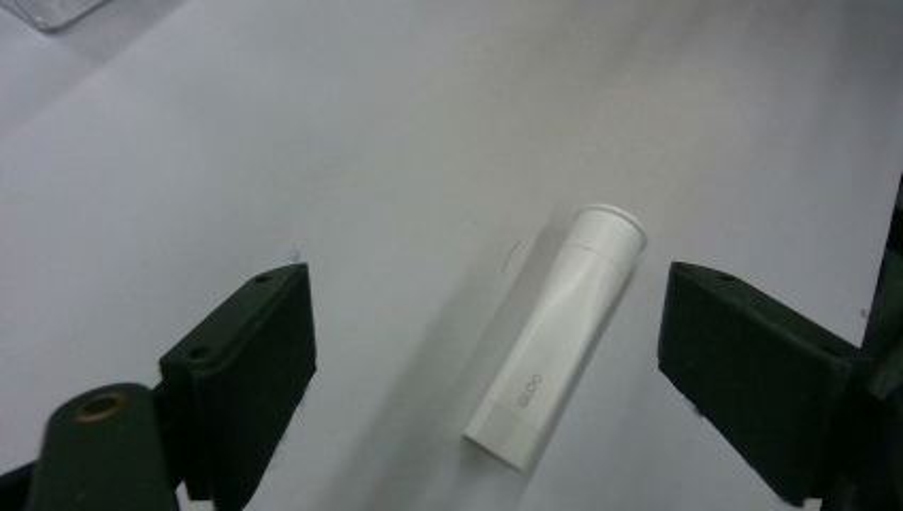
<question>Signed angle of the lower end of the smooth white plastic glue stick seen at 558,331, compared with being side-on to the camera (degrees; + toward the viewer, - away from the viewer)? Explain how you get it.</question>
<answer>Ends: lower 496,455; upper 618,209
Axis, upper to lower (right, down, forward): x=-0.50, y=0.79, z=-0.35
Result: 20</answer>
